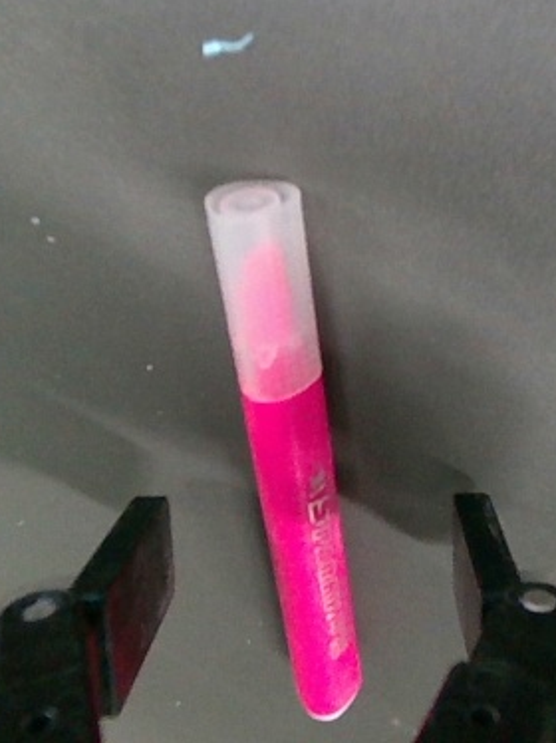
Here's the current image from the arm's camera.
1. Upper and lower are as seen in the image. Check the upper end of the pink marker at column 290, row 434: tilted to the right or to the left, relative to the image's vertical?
left
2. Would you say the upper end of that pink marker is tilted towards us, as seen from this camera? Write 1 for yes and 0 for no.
1
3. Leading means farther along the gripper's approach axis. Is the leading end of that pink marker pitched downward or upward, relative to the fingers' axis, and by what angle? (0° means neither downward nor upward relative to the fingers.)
down by 69 degrees
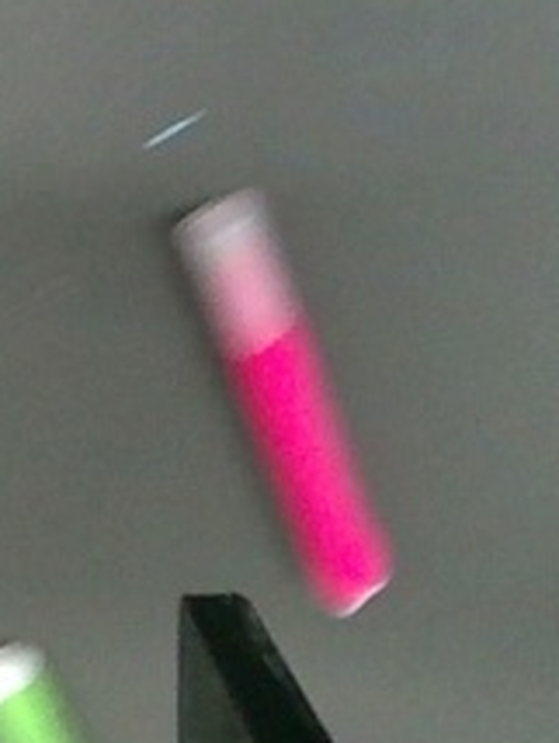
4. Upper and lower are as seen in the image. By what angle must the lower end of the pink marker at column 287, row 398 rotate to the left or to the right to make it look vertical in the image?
turn it left by 20 degrees
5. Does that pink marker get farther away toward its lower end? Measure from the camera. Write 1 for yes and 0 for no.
1
